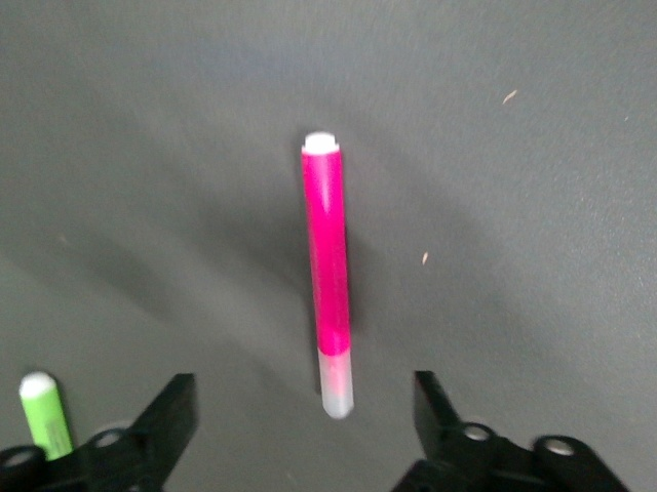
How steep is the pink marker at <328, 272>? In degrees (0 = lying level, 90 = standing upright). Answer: 1 degree.
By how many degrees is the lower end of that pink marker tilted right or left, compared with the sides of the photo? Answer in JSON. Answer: {"direction": "right", "degrees": 4}
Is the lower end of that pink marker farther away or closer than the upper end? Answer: Farther away.
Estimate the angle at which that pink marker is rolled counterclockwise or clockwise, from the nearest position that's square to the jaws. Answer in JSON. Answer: {"direction": "counterclockwise", "degrees": 3}
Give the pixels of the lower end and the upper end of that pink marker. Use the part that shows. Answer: <339, 417> and <318, 132>
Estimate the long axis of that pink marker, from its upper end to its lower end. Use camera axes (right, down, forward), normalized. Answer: x=0.07, y=0.95, z=0.29
